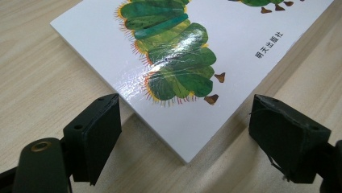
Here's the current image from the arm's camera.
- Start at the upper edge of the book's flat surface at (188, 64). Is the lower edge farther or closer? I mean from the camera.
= closer
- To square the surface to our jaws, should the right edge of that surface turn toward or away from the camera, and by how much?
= turn it toward the camera by 1 deg
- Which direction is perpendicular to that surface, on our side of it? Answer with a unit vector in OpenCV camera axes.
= [0.01, -0.36, -0.93]
